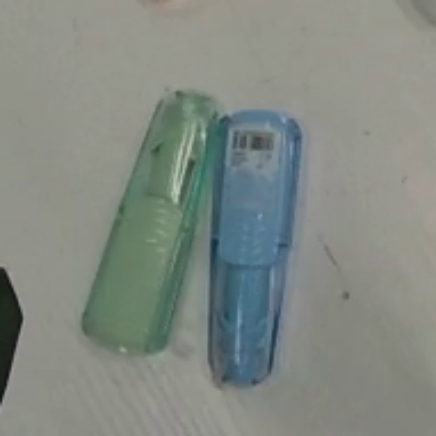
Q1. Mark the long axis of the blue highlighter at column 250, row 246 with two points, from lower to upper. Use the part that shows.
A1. column 235, row 384 and column 265, row 110

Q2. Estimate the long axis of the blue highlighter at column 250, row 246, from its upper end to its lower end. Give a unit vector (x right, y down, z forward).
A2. [-0.11, 0.99, -0.06]

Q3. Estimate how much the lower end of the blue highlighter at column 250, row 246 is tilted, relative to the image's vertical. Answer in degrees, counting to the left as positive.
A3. 6

